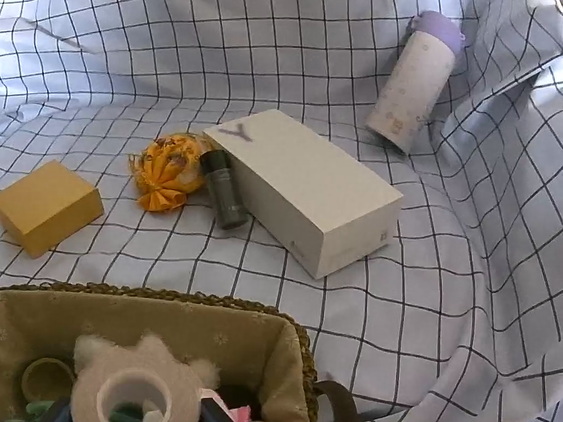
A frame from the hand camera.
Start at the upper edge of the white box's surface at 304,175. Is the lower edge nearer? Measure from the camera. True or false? True.
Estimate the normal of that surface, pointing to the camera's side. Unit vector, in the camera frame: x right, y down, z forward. x=0.05, y=-0.77, z=-0.64
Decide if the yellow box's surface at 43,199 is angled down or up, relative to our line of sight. Up.
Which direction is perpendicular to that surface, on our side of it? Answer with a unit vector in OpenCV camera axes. x=0.13, y=-0.74, z=-0.66
